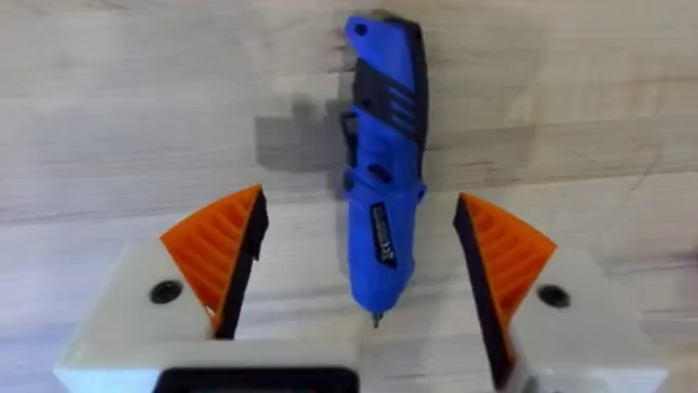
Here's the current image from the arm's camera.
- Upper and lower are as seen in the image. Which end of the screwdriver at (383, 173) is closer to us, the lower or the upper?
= upper
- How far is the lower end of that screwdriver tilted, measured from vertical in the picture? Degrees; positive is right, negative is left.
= -4
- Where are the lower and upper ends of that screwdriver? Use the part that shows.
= (373, 324) and (393, 16)
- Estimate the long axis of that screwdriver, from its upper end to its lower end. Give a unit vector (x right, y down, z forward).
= [-0.04, 0.95, 0.31]
